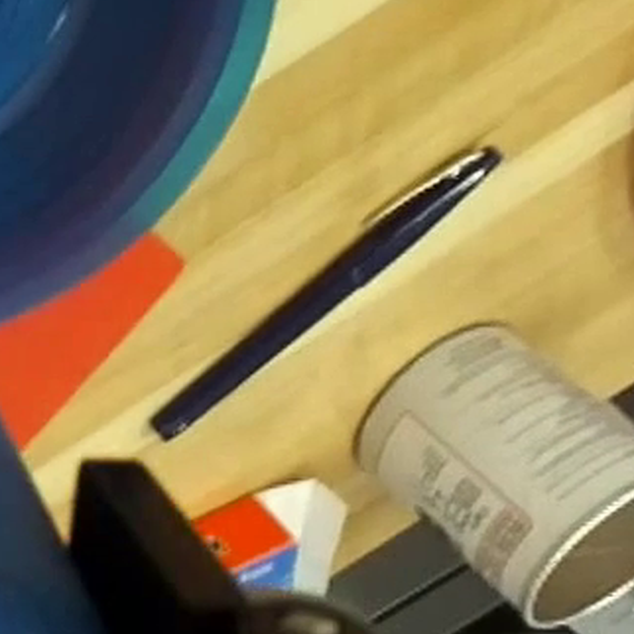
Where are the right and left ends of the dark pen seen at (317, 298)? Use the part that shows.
(497, 147) and (153, 435)

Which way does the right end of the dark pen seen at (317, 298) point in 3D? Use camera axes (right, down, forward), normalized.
(0.73, -0.67, 0.11)

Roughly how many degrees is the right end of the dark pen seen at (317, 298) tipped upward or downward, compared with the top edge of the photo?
upward by 40 degrees

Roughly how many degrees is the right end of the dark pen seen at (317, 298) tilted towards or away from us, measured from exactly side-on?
away from us by 7 degrees

